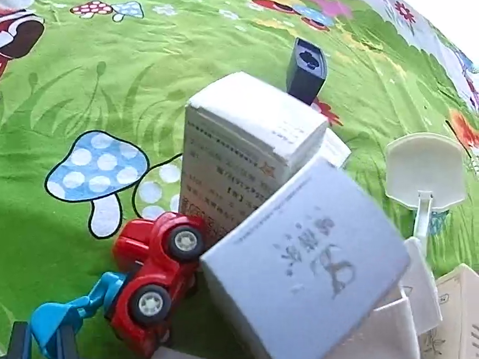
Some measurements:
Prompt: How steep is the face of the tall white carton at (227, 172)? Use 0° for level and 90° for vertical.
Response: 87 degrees

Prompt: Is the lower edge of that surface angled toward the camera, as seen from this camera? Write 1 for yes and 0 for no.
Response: 0

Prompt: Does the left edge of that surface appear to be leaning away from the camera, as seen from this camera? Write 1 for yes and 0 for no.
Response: 1

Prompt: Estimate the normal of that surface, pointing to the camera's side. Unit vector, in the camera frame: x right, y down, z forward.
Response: (-0.57, 0.46, -0.68)

